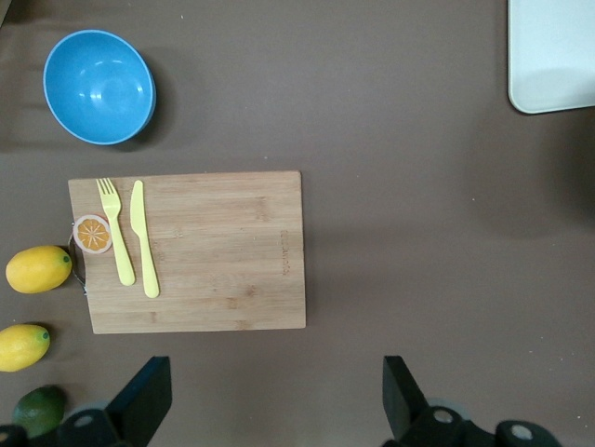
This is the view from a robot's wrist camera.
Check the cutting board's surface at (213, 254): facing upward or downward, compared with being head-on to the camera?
down
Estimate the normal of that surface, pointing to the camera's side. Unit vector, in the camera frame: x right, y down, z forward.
x=0.00, y=0.19, z=-0.98
